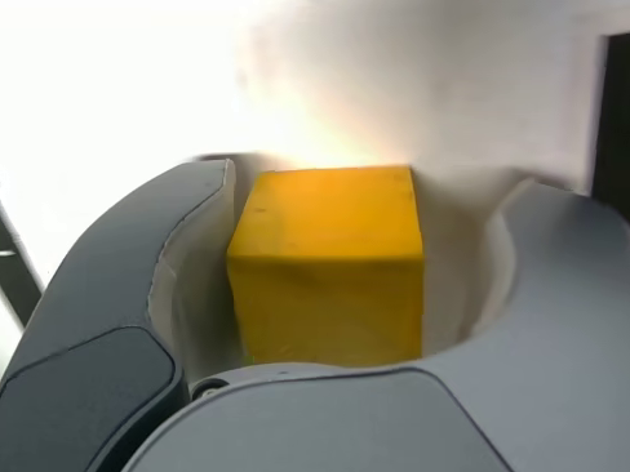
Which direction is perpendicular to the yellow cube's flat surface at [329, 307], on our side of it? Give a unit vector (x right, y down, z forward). [-0.03, 0.49, -0.87]
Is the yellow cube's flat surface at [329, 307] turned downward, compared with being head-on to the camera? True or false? True.
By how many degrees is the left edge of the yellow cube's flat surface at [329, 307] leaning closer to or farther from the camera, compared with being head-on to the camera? 1° farther.
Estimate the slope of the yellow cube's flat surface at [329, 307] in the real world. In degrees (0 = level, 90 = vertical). 5°.
